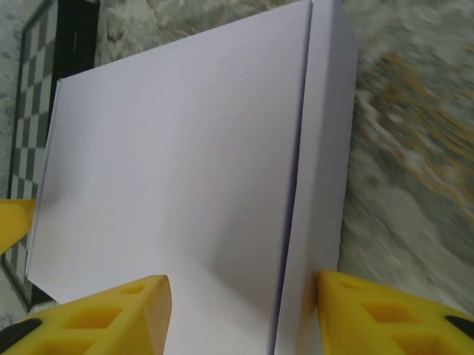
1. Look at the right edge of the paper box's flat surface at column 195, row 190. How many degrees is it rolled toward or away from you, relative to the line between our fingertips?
36° toward
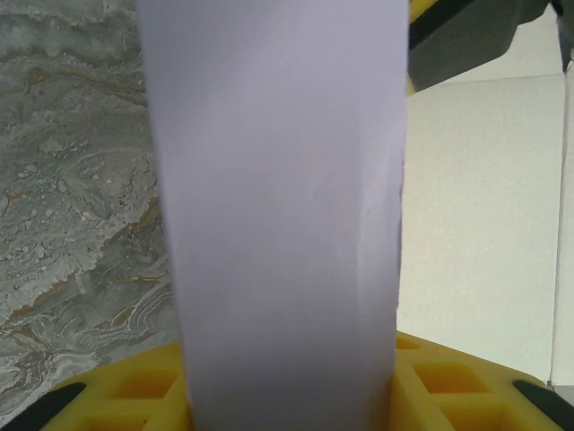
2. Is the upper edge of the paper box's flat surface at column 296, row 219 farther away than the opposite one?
No
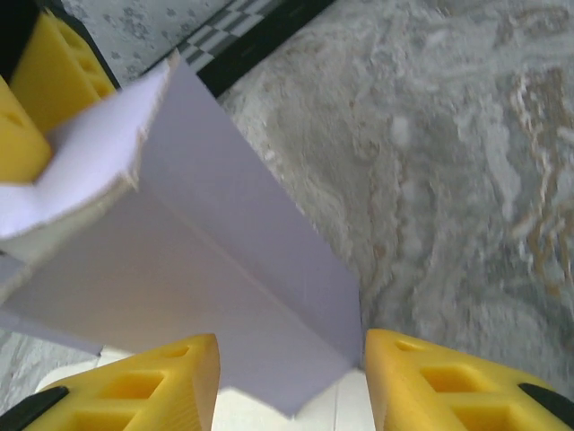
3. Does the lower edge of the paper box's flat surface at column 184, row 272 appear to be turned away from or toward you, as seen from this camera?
Away
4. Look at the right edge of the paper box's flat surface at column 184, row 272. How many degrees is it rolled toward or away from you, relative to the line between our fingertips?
16° away
